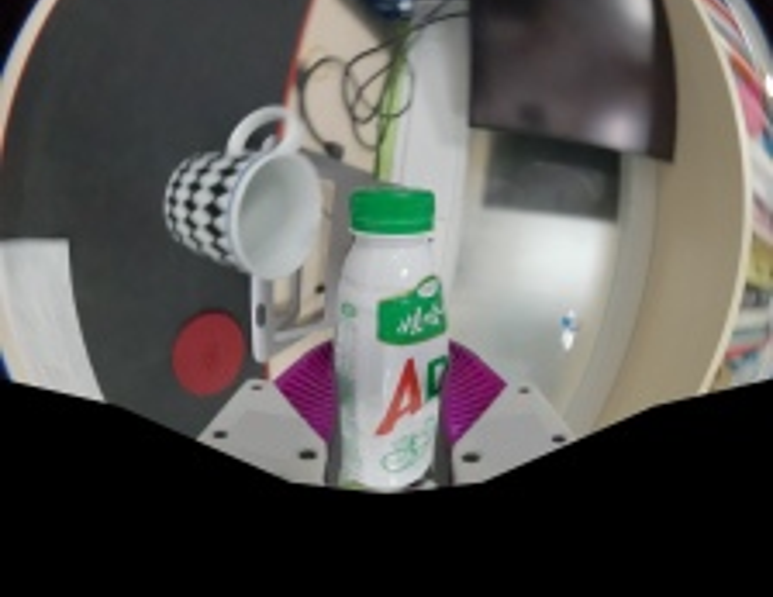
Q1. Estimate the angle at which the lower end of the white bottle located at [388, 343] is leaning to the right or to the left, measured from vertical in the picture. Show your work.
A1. Ends: lower [381, 488]; upper [393, 190]
Result: to the left by 2 deg

